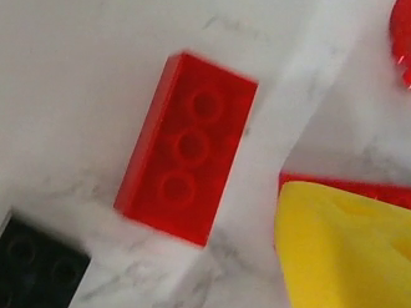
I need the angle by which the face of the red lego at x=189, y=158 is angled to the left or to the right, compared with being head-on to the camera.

Right by 20°

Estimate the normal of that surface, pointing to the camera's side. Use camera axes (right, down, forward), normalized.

(0.37, 0.04, -0.93)

